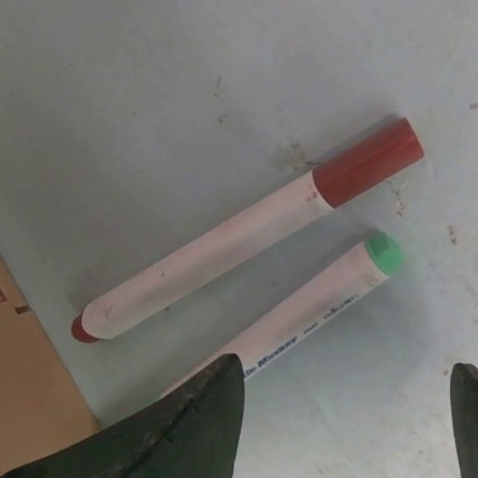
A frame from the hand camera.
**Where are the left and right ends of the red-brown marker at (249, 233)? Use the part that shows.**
(73, 335) and (416, 137)

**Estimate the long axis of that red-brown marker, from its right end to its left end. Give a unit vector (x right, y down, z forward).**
[-0.80, 0.48, 0.36]

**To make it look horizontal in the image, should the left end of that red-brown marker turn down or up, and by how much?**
turn it up by 30°

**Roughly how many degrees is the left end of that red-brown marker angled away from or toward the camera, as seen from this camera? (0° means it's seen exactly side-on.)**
away from the camera by 22°

